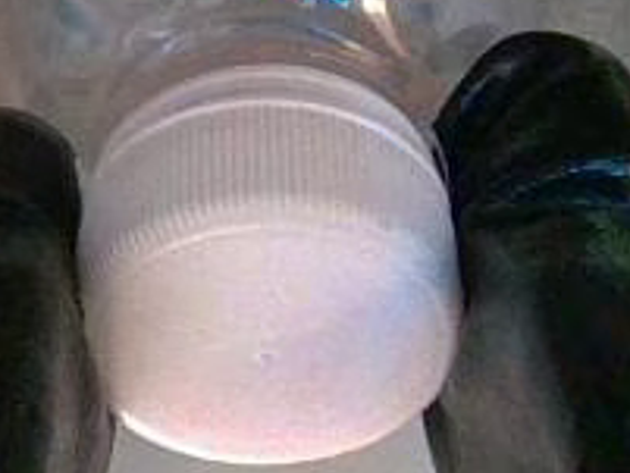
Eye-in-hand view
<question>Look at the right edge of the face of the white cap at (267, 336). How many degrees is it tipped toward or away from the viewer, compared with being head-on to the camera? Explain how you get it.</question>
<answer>Normal (right, down, forward): [-0.01, 0.42, -0.91]
Result: toward by 3°</answer>
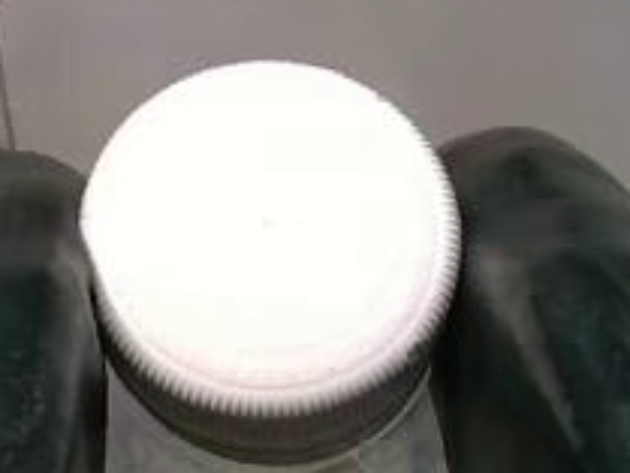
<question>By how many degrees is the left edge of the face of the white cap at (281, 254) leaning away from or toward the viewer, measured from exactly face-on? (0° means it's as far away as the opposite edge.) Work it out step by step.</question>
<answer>Normal (right, down, forward): [0.07, -0.50, -0.86]
Result: toward by 3°</answer>
